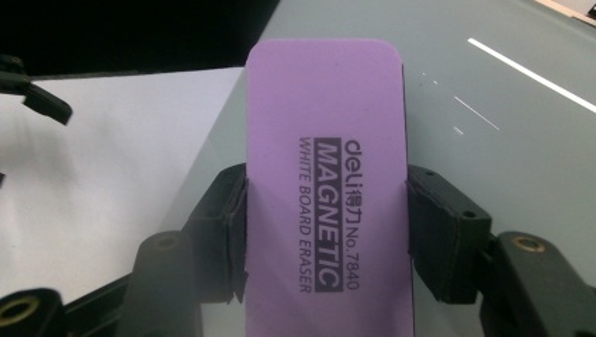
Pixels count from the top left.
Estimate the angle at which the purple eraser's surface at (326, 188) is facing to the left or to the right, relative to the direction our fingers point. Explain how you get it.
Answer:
Normal (right, down, forward): (-0.01, -0.08, -1.00)
Fingers: (-0.01, -0.31, 0.95)
Result: 1 degree to the left
